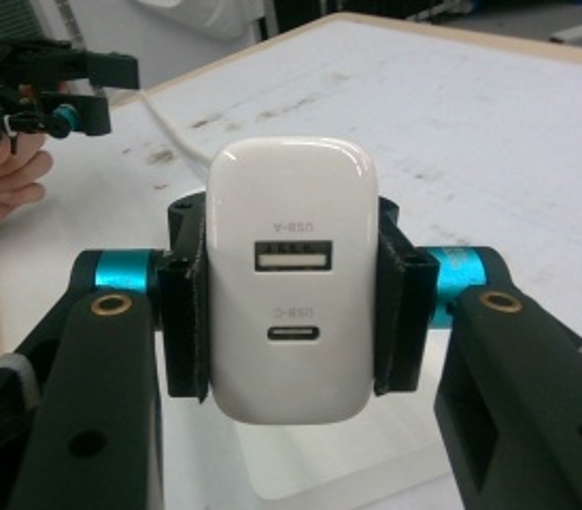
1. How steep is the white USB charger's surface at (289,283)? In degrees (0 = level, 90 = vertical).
58 degrees.
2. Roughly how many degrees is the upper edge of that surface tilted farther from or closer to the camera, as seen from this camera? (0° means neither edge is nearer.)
11 degrees closer.
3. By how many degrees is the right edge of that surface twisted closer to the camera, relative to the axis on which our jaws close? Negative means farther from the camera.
3
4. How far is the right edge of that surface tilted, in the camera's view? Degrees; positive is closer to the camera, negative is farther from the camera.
-4
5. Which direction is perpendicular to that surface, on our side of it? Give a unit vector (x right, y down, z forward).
x=0.07, y=0.13, z=-0.99
